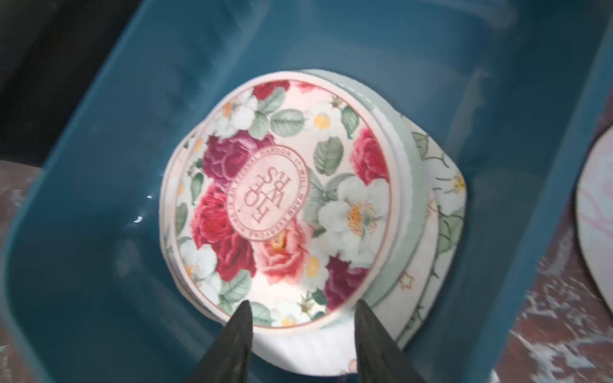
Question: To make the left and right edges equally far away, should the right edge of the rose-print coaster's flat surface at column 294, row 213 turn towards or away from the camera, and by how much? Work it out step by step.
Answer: Normal (right, down, forward): [-0.26, -0.18, -0.95]
Result: turn it away from the camera by 18 degrees

